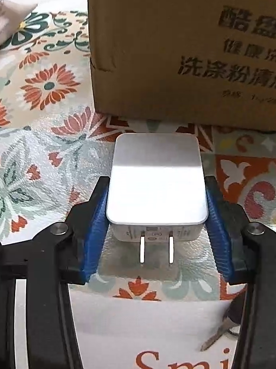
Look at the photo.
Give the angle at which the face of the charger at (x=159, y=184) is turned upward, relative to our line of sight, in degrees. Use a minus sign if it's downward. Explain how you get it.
Normal (right, down, forward): x=-0.01, y=-0.39, z=-0.92
Result: 23
